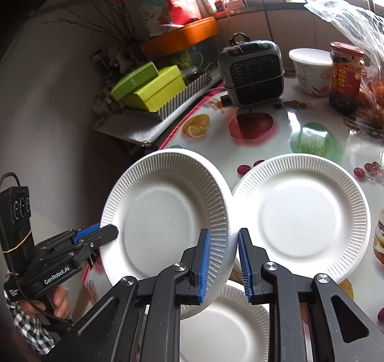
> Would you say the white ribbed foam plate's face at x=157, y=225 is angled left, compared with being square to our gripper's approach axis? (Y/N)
Y
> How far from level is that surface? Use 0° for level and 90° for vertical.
12°
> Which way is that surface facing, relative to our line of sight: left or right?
left
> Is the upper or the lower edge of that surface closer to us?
the lower edge
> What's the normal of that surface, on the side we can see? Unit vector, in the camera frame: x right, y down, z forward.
x=-0.47, y=-0.37, z=-0.80
